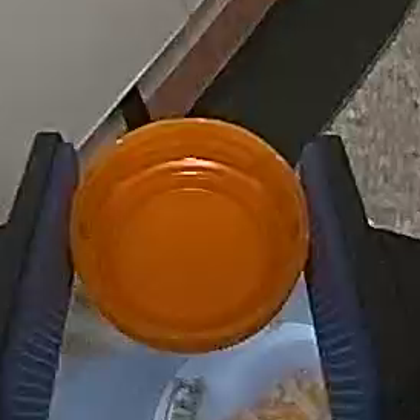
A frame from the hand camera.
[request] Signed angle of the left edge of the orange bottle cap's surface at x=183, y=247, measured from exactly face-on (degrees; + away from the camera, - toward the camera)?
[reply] 0
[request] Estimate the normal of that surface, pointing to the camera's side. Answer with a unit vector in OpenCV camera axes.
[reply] (0.03, -0.02, -1.00)
